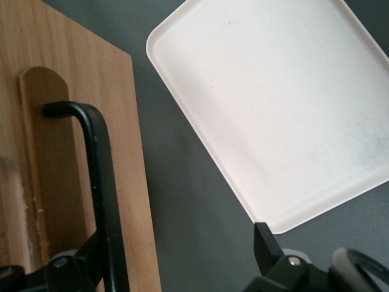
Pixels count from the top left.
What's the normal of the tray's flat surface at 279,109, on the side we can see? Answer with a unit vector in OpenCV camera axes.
x=-0.29, y=0.06, z=-0.96
